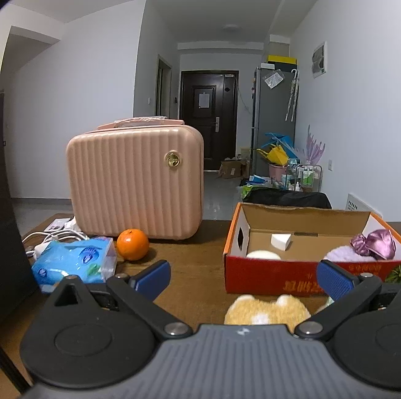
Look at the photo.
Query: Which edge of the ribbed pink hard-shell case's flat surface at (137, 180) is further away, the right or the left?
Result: left
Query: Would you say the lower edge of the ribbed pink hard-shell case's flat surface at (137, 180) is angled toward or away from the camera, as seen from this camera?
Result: away
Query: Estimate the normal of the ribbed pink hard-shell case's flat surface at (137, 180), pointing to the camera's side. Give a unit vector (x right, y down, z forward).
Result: (-0.09, 0.31, -0.95)
